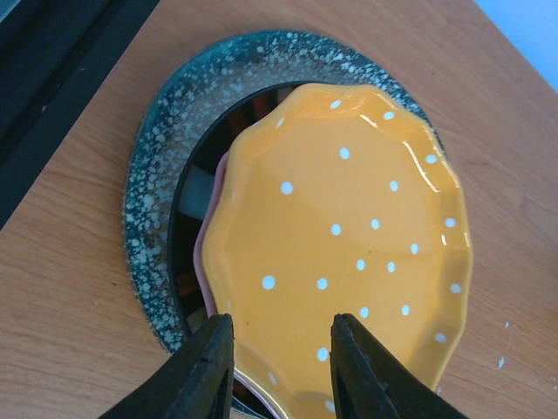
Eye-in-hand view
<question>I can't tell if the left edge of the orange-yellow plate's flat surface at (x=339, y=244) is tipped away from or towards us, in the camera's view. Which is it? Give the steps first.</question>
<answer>Normal (right, down, forward): [0.50, -0.07, -0.86]
Result: Towards.</answer>
